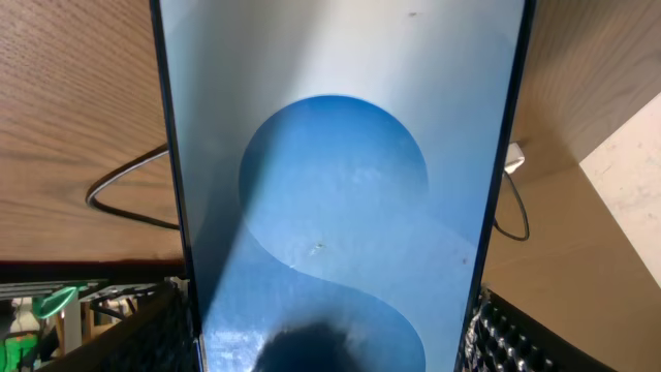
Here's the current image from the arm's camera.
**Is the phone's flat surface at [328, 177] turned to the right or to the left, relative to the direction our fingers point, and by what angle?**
0 degrees.

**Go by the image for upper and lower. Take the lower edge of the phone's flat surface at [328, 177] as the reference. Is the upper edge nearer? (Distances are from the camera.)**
Yes.

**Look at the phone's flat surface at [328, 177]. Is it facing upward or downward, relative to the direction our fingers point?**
Up.

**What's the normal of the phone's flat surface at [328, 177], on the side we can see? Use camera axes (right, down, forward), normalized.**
[-0.01, 0.31, -0.95]

